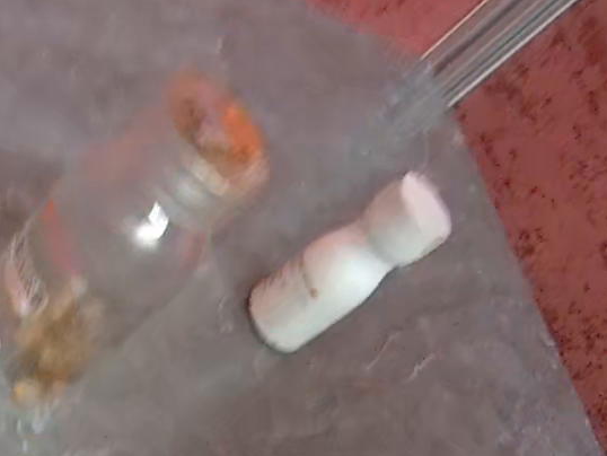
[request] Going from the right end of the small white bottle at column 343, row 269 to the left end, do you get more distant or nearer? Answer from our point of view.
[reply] more distant
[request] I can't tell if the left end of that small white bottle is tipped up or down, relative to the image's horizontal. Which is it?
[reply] down
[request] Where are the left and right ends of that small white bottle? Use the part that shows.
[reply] column 258, row 334 and column 440, row 195
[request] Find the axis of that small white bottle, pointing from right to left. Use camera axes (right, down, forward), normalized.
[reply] [-0.74, 0.59, 0.33]
